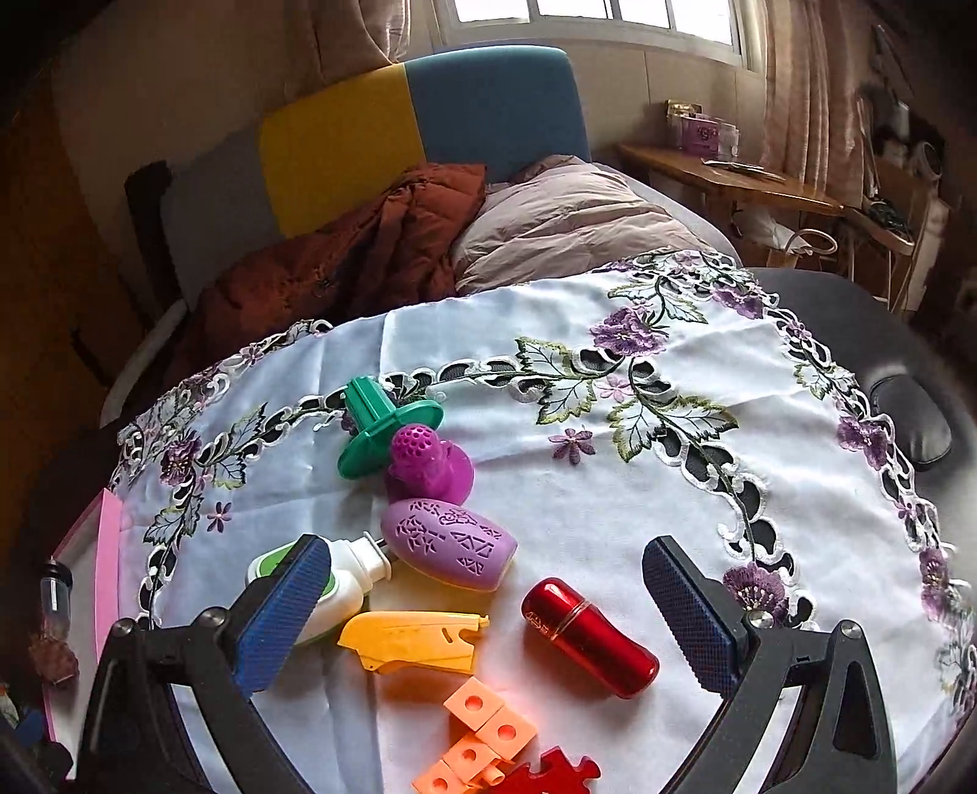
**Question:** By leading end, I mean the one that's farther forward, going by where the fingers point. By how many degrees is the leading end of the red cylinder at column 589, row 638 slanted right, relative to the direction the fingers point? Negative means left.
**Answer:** -45

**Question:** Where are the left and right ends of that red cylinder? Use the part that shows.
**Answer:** column 532, row 588 and column 647, row 686

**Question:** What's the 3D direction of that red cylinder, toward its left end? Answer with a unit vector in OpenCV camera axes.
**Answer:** (-0.67, -0.47, 0.58)

